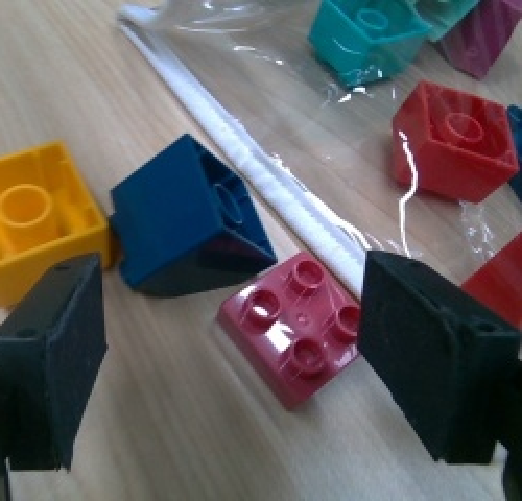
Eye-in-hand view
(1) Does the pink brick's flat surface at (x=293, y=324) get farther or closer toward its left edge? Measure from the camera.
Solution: Closer.
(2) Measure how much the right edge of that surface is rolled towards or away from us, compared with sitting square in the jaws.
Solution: 5 degrees away from us.
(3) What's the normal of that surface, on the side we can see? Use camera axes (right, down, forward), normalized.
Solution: x=0.22, y=-0.47, z=-0.86
